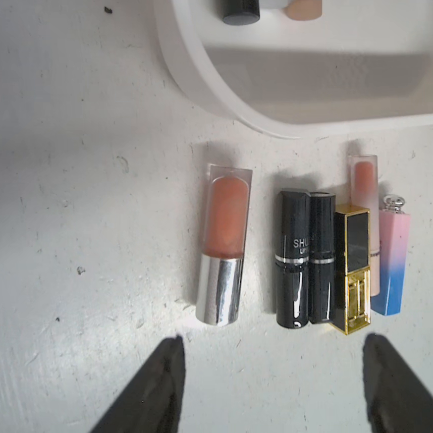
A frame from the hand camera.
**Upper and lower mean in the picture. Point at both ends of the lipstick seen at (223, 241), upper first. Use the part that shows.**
(229, 166) and (215, 325)

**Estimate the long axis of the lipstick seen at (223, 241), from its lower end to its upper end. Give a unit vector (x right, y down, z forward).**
[0.09, -0.99, -0.10]

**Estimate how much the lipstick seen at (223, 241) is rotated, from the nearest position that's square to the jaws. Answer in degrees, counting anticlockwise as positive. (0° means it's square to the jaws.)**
-7

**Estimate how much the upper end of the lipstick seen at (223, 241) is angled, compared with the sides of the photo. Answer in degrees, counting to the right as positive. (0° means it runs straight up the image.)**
5

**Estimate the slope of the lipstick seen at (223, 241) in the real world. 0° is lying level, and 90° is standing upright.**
4°

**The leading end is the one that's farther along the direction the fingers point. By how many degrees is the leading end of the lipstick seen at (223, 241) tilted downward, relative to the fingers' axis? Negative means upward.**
-58

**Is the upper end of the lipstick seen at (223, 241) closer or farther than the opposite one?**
Closer

